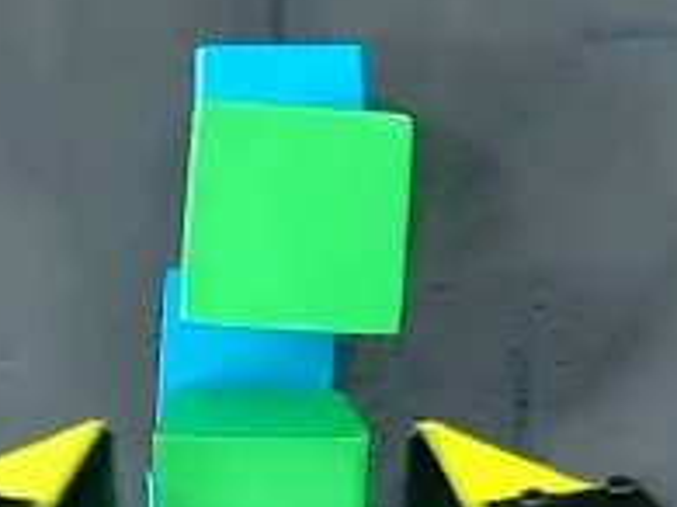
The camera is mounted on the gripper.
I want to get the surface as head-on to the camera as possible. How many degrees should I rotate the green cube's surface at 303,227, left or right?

turn it 2 degrees left

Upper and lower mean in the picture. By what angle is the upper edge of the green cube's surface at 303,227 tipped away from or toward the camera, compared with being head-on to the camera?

1 degree toward the camera

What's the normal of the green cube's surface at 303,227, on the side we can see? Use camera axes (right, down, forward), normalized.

(0.09, 0.06, -0.99)

